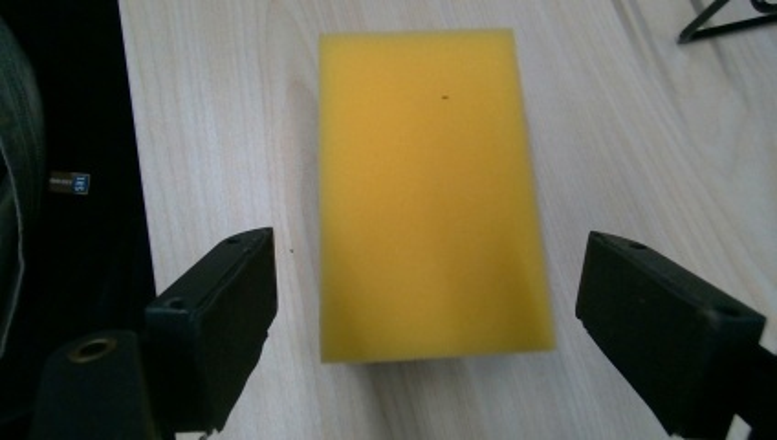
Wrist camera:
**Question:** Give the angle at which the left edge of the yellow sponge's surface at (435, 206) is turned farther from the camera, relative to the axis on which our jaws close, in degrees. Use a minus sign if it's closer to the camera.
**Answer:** 1

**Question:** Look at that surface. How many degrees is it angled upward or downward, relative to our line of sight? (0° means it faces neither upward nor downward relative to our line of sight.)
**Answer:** 15° up.

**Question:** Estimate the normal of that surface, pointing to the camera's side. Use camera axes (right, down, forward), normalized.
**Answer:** x=0.00, y=-0.22, z=-0.98

